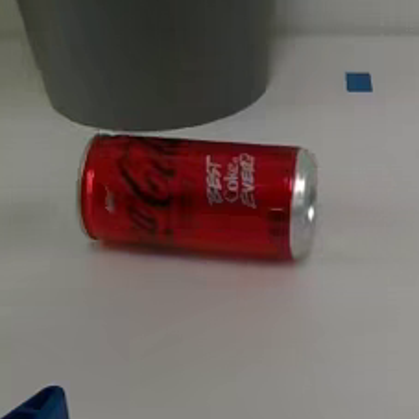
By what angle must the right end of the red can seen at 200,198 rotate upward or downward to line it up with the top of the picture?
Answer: Turn it 8° upward.
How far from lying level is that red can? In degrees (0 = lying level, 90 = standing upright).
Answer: 3°.
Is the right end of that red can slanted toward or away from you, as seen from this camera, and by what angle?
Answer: 16° toward me.
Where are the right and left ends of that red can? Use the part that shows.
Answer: 315,214 and 79,182
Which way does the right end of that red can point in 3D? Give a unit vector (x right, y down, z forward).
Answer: (0.96, 0.13, -0.25)
